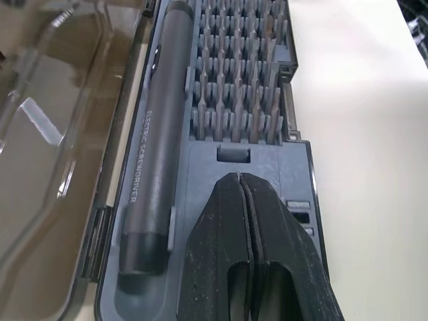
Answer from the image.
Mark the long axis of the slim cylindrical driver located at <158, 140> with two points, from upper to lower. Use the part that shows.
<180, 0> and <139, 274>
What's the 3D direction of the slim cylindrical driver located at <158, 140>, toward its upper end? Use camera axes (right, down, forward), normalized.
(0.03, -0.88, 0.47)
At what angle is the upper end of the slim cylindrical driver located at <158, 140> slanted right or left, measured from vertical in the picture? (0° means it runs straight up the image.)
8° right
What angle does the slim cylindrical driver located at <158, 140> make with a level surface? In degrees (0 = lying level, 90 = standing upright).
2°
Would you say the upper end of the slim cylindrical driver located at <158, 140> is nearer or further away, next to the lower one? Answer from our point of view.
Further away
